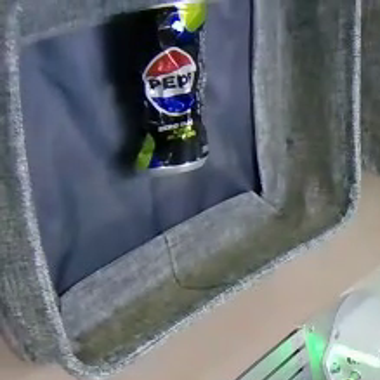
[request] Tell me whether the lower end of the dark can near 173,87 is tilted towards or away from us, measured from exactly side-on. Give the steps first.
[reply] Ends: lower 175,172; upper 175,3
Axis, upper to lower (right, down, forward): x=0.11, y=0.95, z=0.31
Result: Away from us.
